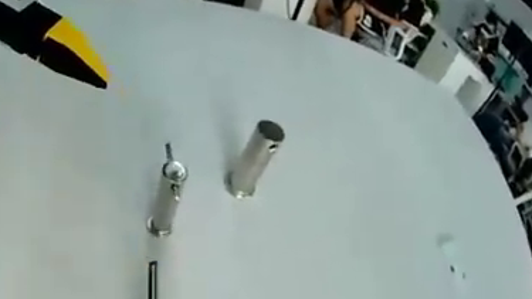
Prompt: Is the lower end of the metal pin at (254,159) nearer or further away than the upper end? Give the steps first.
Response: Ends: lower (232,195); upper (275,122)
Axis, upper to lower (right, down, forward): (-0.41, 0.65, 0.64)
Result: further away

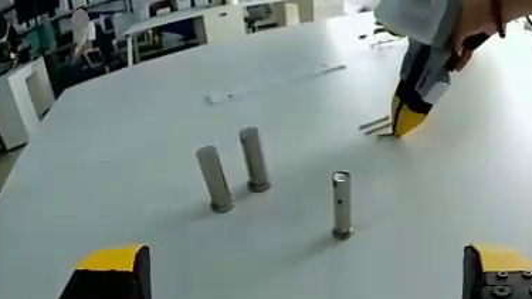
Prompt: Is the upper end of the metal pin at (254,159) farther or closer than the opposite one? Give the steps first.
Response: Ends: upper (248,127); lower (261,191)
Axis, lower to upper (right, down, forward): (-0.15, -0.85, -0.50)
Result: closer

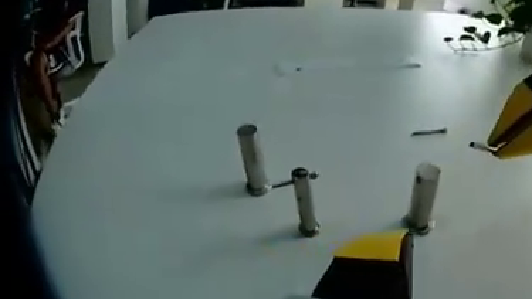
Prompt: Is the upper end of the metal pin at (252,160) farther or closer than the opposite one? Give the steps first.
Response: Ends: upper (246,124); lower (260,195)
Axis, lower to upper (right, down, forward): (-0.12, -0.82, -0.56)
Result: closer

